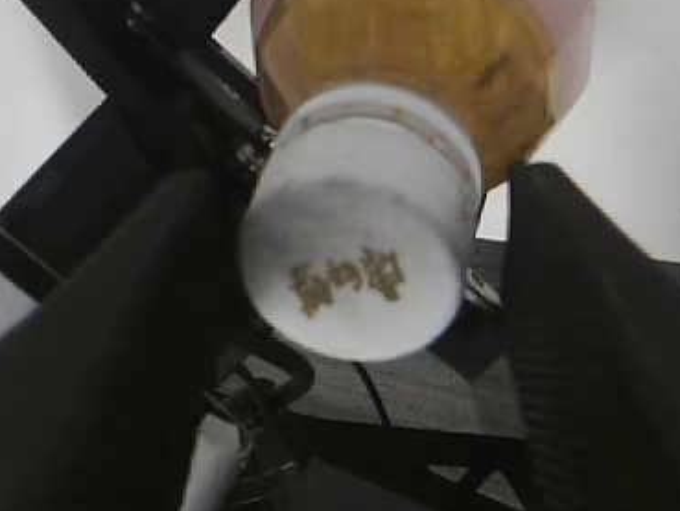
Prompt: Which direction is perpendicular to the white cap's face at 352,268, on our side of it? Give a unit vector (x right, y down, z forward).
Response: (-0.20, 0.51, -0.83)

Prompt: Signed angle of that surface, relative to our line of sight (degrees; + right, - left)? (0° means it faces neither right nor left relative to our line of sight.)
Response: -13

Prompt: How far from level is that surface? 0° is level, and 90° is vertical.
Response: 24°

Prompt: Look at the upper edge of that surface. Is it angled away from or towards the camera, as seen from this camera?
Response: towards

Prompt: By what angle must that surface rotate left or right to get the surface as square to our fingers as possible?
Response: turn it right by 11°

